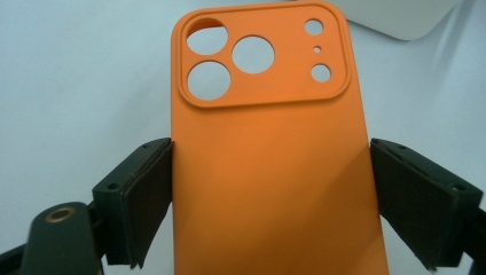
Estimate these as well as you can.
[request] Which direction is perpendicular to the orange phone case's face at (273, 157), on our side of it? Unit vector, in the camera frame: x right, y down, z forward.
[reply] (-0.02, -0.15, -0.99)
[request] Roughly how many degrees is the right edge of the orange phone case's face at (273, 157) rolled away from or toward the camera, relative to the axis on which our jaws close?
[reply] 1 degree toward
